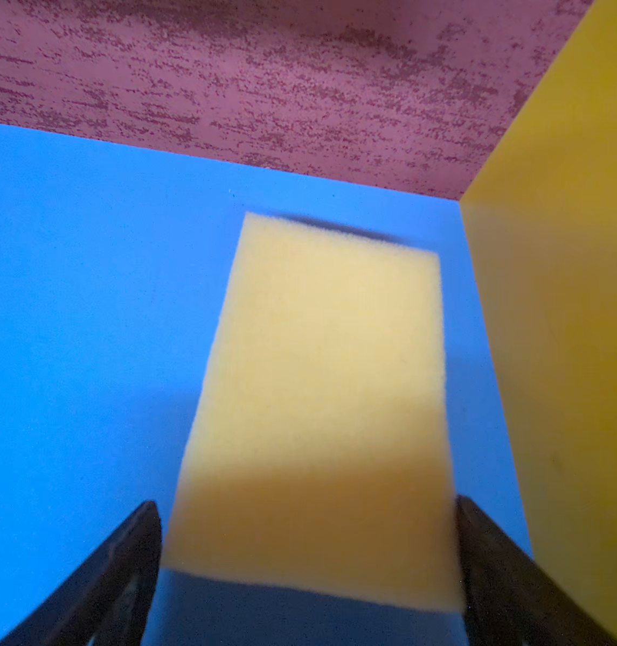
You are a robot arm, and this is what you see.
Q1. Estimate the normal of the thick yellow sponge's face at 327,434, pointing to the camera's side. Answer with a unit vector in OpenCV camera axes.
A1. [0.14, -0.46, -0.88]

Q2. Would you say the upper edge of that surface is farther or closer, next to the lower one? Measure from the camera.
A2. Farther

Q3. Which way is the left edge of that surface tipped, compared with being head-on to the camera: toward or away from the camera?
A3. Toward the camera

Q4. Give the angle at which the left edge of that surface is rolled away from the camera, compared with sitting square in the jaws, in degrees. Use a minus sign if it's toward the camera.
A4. -6

